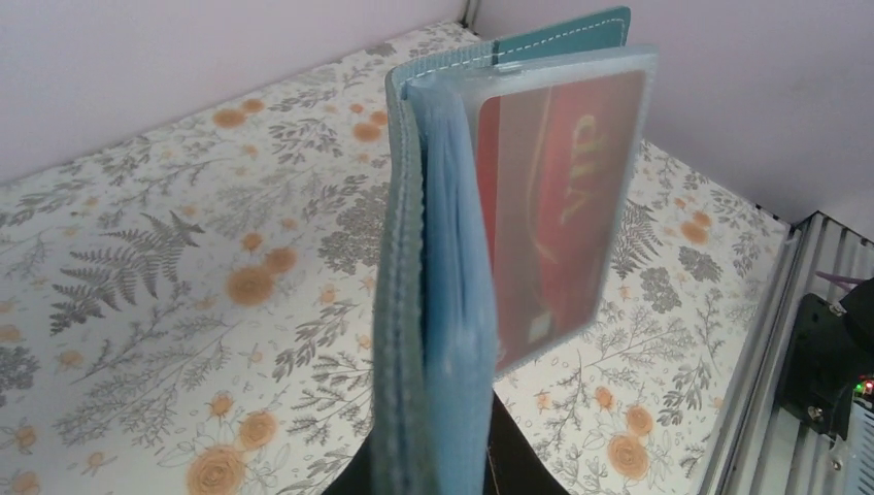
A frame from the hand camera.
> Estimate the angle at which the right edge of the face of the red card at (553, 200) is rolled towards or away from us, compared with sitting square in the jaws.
34 degrees away from us
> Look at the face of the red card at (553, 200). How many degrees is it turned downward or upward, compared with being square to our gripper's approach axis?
7 degrees downward
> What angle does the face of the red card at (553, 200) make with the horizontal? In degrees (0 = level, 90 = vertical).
66 degrees
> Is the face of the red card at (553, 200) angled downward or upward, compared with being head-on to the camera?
downward
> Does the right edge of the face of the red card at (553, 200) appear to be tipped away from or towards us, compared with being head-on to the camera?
away from us
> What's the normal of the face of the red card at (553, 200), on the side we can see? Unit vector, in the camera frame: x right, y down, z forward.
(0.54, 0.44, -0.72)
